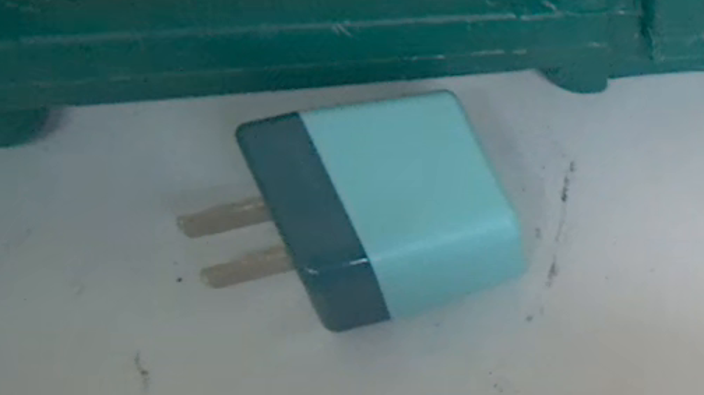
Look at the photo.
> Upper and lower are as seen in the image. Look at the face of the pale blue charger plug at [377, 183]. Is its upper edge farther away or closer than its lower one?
Farther away
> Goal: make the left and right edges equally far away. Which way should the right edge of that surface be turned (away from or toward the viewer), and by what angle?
Turn it 5 deg away from the viewer
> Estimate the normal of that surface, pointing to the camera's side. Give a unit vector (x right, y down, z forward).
[-0.10, -0.49, -0.87]
